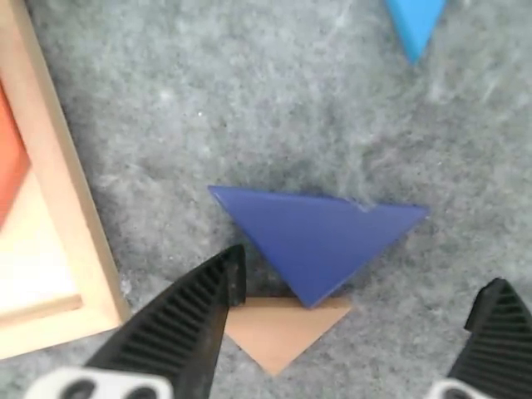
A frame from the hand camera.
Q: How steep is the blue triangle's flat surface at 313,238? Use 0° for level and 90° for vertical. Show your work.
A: Normal (right, down, forward): (-0.02, 0.13, -0.99)
Up: (-0.01, 0.17, -0.99)
Result: 2 deg
